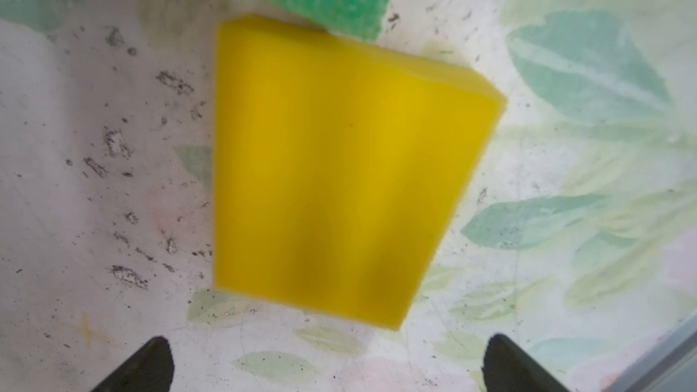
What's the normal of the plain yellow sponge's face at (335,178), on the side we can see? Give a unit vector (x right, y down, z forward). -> [-0.05, 0.52, -0.85]
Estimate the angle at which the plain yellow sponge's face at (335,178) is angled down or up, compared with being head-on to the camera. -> 29° down.
